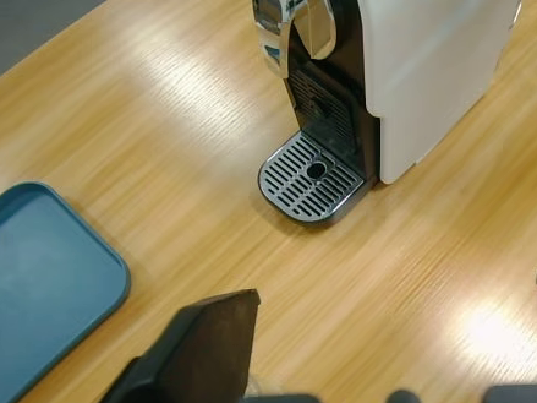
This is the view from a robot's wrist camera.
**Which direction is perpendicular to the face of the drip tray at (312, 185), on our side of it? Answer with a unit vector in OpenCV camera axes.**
[-0.21, -0.49, -0.85]

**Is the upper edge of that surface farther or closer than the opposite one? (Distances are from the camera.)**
Farther

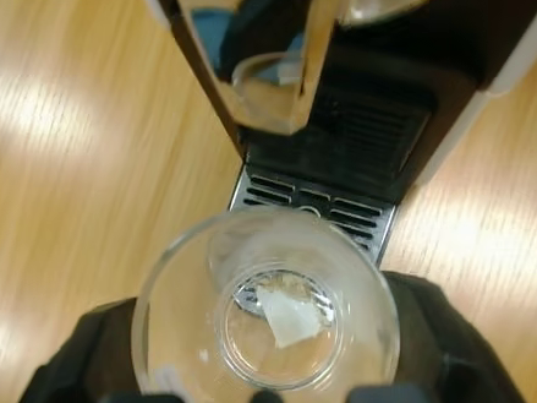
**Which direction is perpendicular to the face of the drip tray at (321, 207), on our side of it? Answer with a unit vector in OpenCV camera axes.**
[-0.14, -0.25, -0.96]

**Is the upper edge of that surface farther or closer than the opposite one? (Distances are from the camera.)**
Farther

